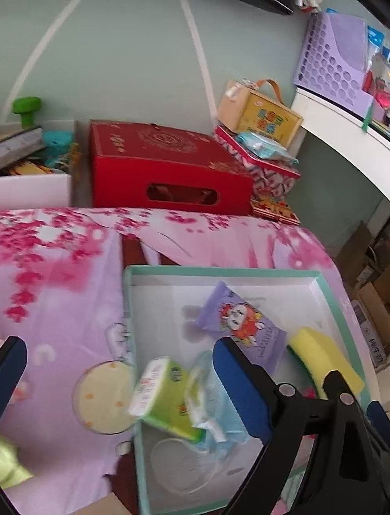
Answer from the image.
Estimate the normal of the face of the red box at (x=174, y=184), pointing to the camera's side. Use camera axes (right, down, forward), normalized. (0.44, 0.46, -0.77)
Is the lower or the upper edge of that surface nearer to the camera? The upper edge
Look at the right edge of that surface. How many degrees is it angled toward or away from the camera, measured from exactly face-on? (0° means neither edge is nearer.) Away from the camera by 23°
